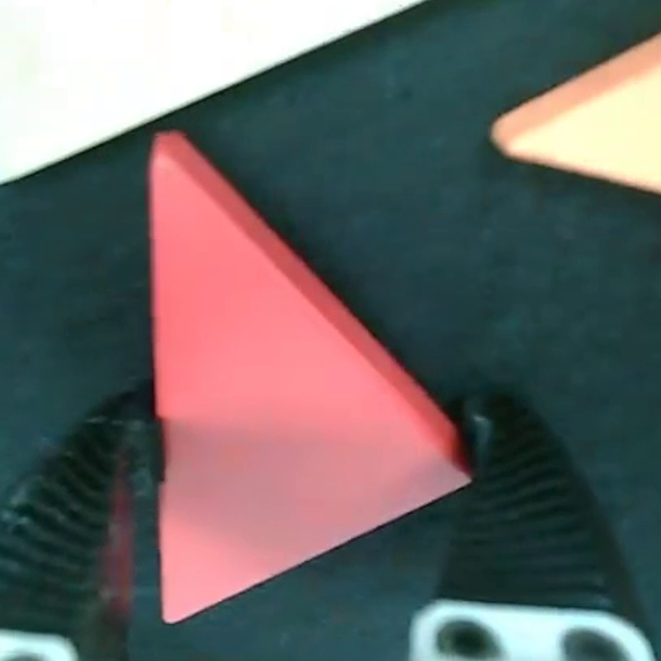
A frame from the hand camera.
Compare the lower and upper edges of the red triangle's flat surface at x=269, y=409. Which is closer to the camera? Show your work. Normal (right, down, forward): (-0.05, 0.58, -0.81)
Result: upper
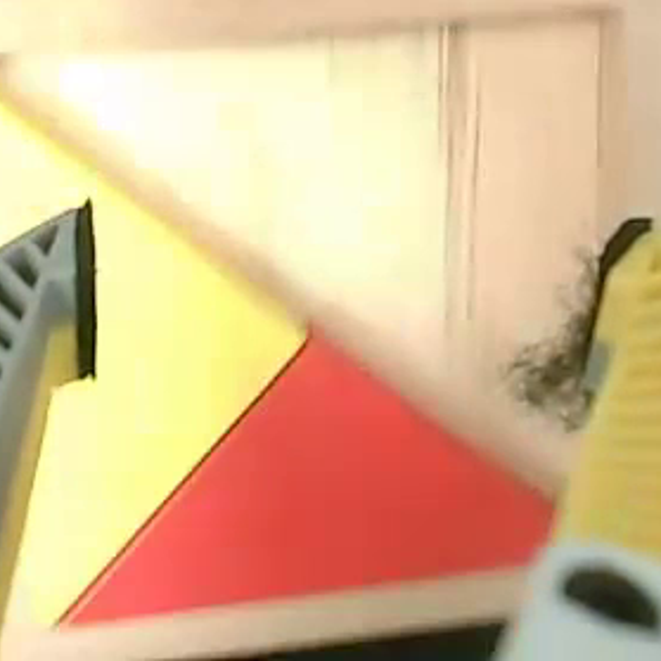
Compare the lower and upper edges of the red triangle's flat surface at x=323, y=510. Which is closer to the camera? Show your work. Normal (right, down, forward): (0.19, 0.45, -0.88)
Result: upper
